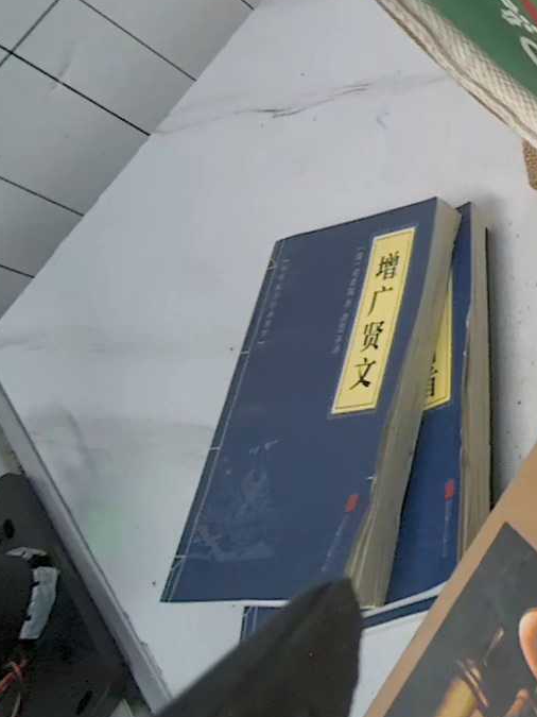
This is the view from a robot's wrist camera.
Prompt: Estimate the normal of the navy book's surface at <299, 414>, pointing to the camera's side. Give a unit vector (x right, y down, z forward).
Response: x=-0.78, y=-0.35, z=-0.52

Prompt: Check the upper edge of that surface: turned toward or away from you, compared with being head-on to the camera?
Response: Away.

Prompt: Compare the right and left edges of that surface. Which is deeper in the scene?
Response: Left.

